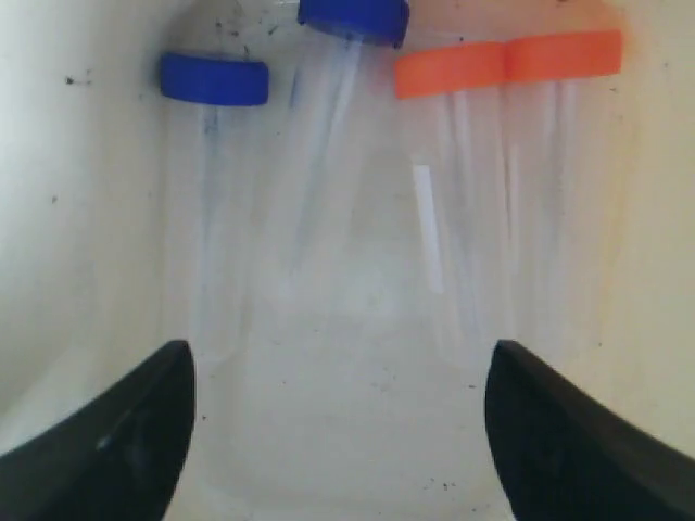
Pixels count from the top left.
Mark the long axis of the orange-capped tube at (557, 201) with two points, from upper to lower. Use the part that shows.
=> (558, 34) and (557, 362)
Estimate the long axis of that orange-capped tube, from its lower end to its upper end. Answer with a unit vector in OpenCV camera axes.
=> [-0.09, -0.96, -0.27]
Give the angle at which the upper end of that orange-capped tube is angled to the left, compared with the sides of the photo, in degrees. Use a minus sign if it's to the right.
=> 0
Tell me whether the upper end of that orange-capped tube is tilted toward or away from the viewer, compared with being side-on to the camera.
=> Toward
